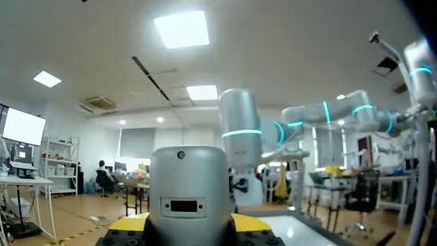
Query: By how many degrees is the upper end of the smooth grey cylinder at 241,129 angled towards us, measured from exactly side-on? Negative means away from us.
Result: -12
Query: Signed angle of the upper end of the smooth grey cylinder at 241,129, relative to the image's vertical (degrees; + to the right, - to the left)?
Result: -6
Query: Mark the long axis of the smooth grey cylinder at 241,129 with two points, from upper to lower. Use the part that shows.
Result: 236,88 and 245,170
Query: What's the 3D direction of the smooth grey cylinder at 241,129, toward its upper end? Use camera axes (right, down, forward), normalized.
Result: (-0.09, -0.97, 0.24)
